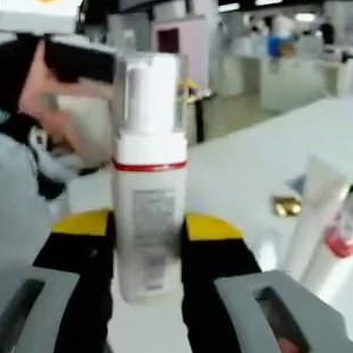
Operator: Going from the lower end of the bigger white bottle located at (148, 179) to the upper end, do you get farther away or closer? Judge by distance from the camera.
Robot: Closer
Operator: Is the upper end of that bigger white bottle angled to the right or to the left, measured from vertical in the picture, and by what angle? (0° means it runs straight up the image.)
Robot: 1° right
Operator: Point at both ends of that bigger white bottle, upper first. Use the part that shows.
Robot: (150, 53) and (146, 303)
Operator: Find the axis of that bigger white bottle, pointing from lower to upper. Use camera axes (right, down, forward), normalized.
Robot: x=0.04, y=-0.91, z=-0.40
